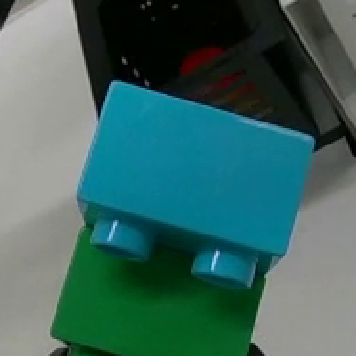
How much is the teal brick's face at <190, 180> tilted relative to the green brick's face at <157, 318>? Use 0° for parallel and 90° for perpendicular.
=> 6°.
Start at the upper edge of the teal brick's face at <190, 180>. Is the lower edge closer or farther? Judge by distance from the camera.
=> Closer.
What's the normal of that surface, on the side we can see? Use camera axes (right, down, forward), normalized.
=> x=0.04, y=-0.27, z=-0.96
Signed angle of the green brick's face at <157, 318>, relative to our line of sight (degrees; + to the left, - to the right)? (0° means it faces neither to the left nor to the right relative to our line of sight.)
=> -2
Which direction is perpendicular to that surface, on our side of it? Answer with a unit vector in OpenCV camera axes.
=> x=0.07, y=-0.18, z=-0.98
